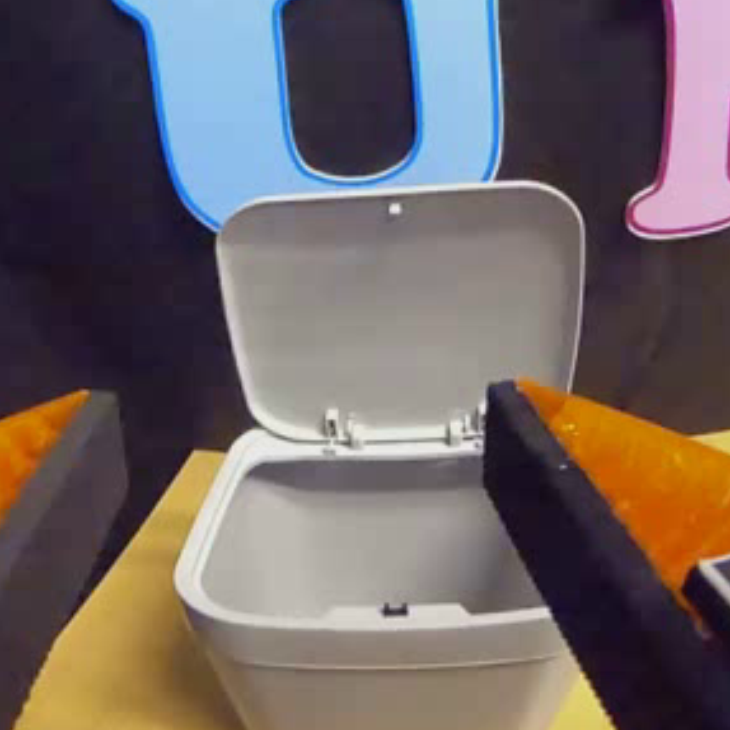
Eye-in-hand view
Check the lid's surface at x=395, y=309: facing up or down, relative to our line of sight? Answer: Down.
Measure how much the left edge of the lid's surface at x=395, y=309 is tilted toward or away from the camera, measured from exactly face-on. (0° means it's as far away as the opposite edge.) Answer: 2° away.
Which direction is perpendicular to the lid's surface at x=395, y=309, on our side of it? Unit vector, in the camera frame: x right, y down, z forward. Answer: (-0.07, 0.63, -0.78)
